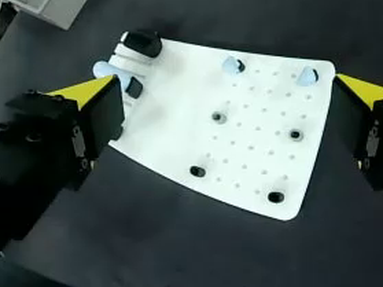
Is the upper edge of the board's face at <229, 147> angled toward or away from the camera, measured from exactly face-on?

Away from the camera.

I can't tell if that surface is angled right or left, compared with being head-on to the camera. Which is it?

Left.

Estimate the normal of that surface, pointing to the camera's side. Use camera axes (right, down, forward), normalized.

[-0.48, -0.21, -0.85]

